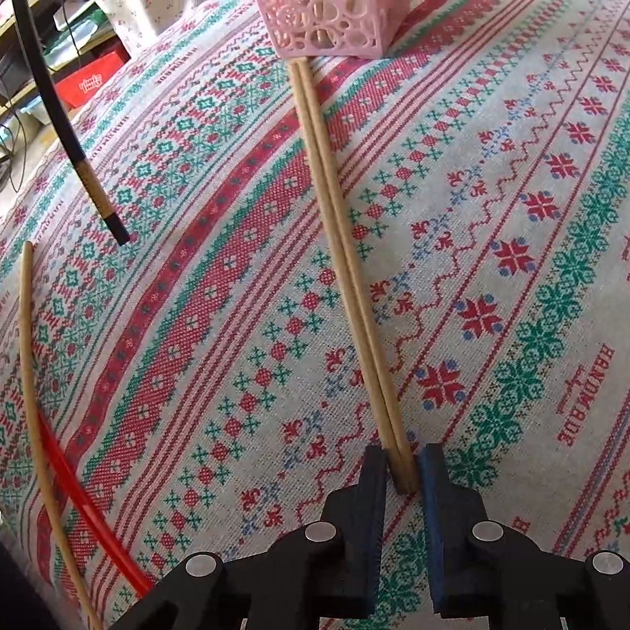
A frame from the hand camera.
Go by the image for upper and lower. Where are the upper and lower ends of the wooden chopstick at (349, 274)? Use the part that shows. (297, 58) and (409, 492)
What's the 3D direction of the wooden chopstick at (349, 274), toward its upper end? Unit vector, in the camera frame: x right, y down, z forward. [-0.21, -0.91, 0.35]
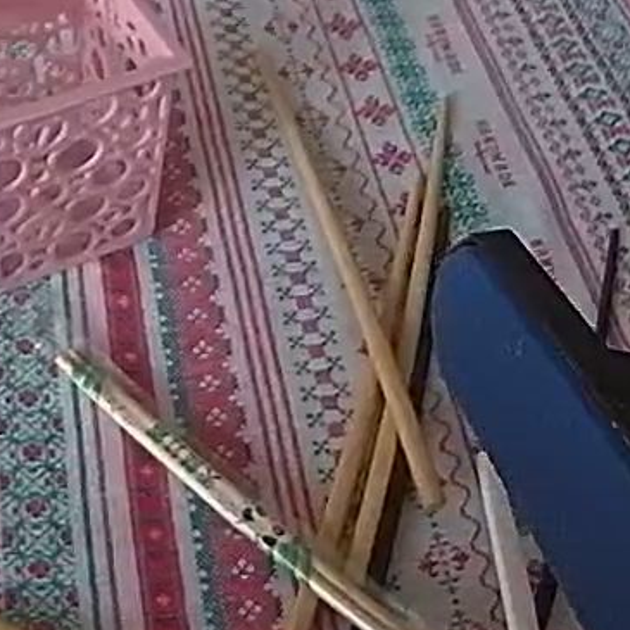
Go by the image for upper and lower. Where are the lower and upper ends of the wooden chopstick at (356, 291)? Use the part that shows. (438, 508) and (267, 75)
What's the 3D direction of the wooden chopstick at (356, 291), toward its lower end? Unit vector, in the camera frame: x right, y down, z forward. [0.30, 0.80, -0.52]
